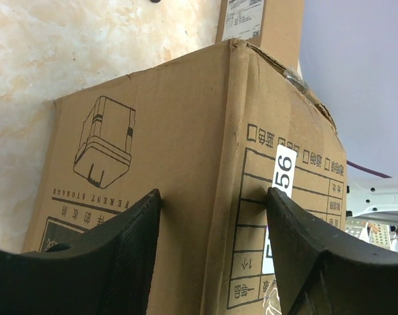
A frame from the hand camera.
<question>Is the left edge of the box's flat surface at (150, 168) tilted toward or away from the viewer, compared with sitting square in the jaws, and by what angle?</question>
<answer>39° away</answer>
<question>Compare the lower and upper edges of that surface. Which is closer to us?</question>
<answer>lower</answer>
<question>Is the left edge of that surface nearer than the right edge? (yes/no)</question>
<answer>no</answer>
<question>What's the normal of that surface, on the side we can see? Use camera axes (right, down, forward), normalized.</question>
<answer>[-0.67, -0.18, -0.72]</answer>
